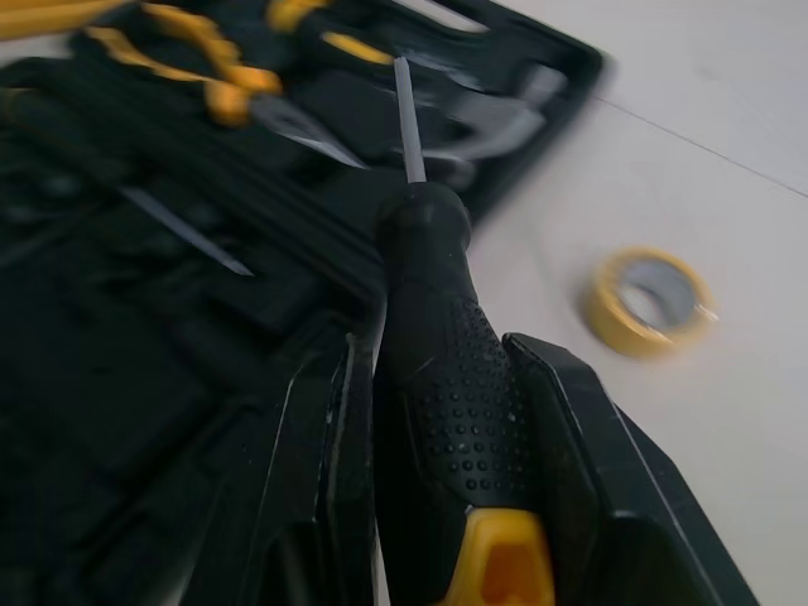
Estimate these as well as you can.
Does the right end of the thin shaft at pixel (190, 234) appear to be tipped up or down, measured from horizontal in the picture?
down
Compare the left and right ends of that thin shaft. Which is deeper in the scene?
left
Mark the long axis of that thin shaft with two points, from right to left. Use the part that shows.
(251, 278) and (122, 186)
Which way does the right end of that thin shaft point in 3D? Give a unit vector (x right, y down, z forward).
(0.81, 0.53, -0.26)
